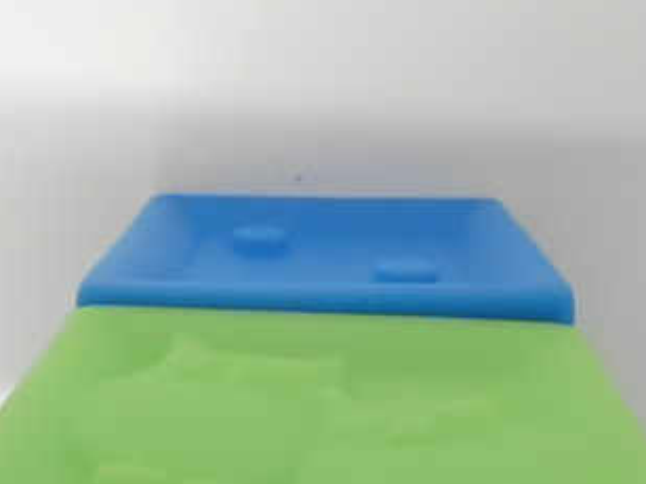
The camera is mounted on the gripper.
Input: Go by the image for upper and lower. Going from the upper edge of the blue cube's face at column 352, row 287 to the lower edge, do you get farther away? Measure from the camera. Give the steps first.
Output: Normal (right, down, forward): [0.03, -0.97, -0.24]
Result: no
